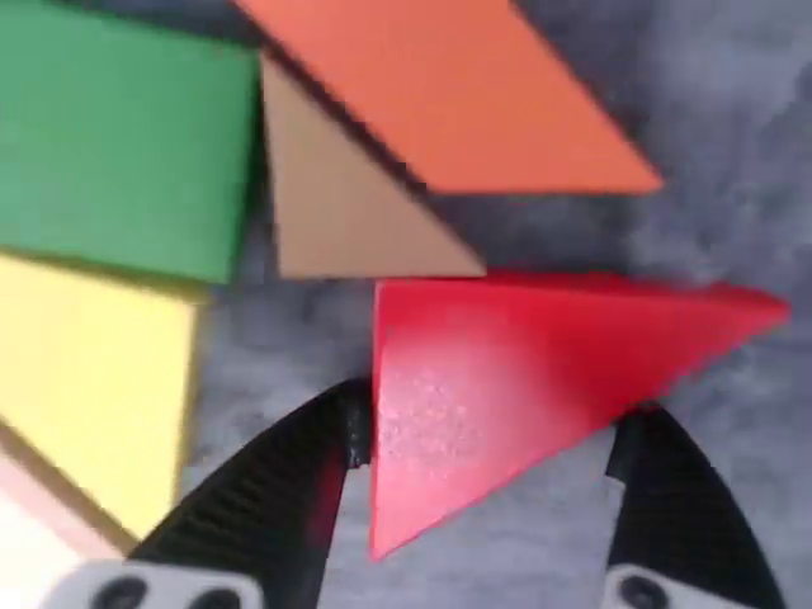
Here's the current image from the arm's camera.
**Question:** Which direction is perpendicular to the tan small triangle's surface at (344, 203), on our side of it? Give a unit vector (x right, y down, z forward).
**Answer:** x=0.04, y=0.48, z=-0.87

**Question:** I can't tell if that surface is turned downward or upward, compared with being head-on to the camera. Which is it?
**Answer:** down

